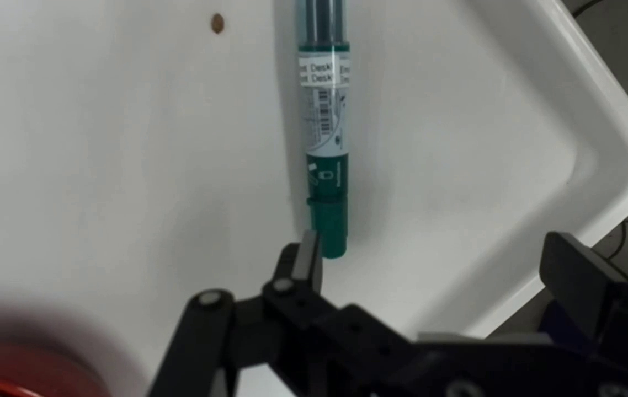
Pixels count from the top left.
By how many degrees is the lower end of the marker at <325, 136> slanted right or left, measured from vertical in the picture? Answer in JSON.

{"direction": "right", "degrees": 1}

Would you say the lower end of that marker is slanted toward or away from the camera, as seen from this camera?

Away

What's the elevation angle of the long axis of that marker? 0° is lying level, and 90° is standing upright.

2°

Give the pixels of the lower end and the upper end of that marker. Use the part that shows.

<328, 259> and <321, 0>

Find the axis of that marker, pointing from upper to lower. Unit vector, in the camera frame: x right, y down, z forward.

[0.04, 0.93, 0.36]

